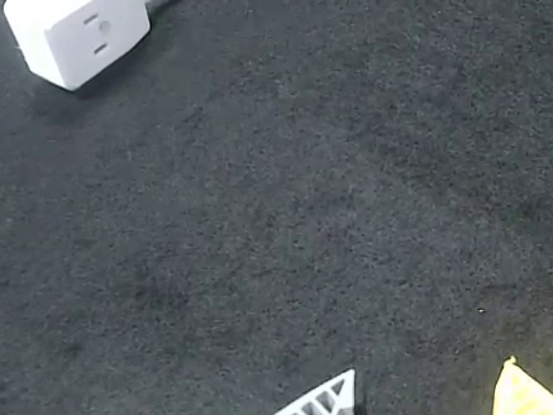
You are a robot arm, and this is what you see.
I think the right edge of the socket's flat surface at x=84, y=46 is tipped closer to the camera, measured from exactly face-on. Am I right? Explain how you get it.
Normal (right, down, forward): (0.82, 0.45, -0.34)
Result: No

